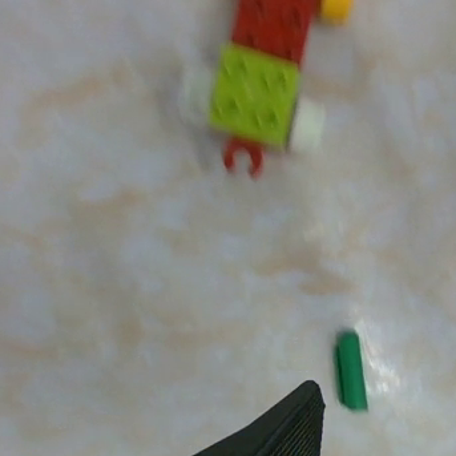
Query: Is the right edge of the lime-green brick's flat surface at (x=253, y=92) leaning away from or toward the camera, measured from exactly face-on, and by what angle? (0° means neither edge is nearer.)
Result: away from the camera by 5 degrees
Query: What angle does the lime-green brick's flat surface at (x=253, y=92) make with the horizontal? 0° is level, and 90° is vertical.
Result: 6 degrees
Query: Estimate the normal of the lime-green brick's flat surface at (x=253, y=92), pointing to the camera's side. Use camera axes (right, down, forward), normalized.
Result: (0.03, 0.05, -1.00)
